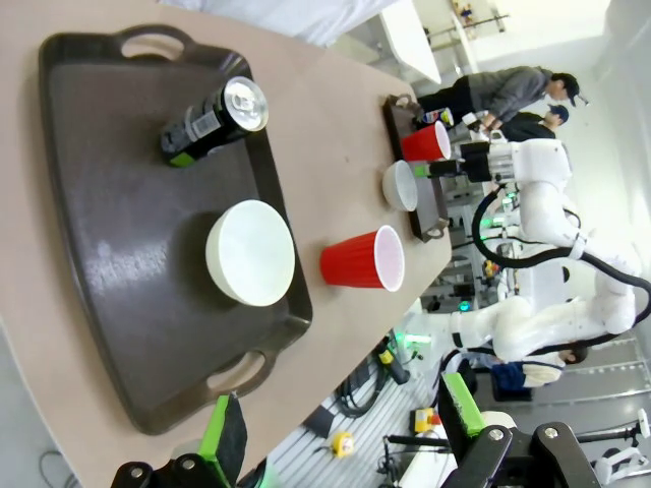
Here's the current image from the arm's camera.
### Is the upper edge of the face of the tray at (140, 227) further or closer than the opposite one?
further

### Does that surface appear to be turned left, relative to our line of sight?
no

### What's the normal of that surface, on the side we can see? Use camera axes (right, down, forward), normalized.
[0.82, -0.13, -0.56]

